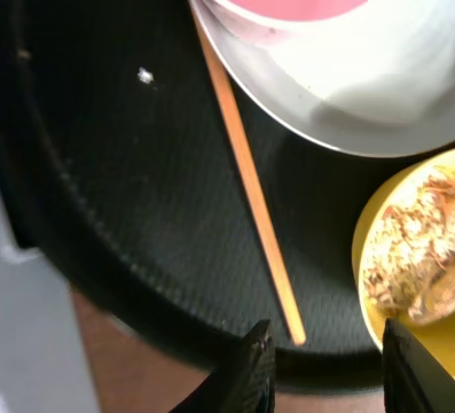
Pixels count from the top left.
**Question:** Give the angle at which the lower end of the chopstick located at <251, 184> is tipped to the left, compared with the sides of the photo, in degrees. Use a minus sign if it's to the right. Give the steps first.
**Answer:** Ends: lower <301, 345>; upper <197, 6>
Result: -17

